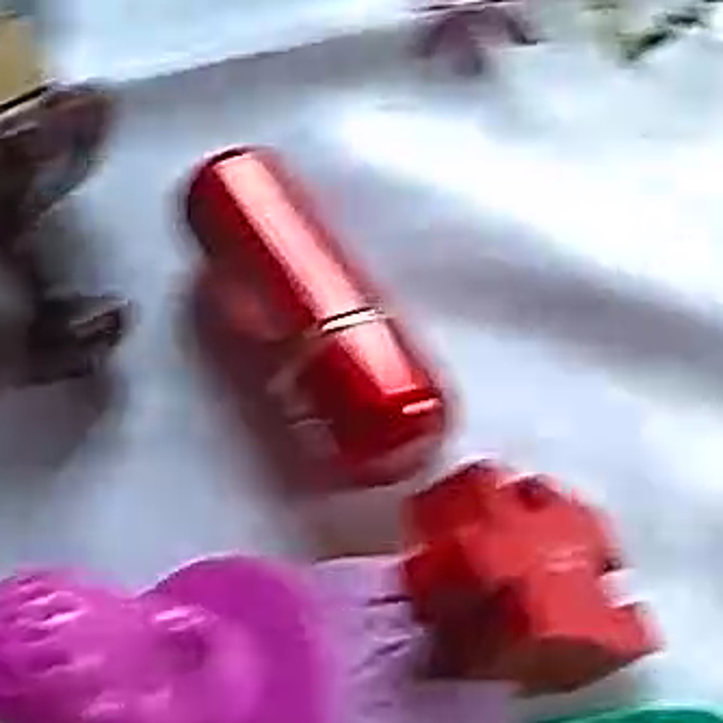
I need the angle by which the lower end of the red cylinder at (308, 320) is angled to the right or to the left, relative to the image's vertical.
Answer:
right by 31 degrees
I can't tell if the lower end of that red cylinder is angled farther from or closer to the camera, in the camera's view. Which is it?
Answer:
closer
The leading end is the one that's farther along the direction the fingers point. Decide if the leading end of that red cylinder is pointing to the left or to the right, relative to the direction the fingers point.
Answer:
left
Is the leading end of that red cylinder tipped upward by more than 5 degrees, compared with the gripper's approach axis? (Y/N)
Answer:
Y
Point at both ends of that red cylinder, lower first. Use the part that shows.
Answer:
(408, 481) and (211, 157)
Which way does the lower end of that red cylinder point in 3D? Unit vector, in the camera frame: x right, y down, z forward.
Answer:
(0.48, 0.78, -0.41)
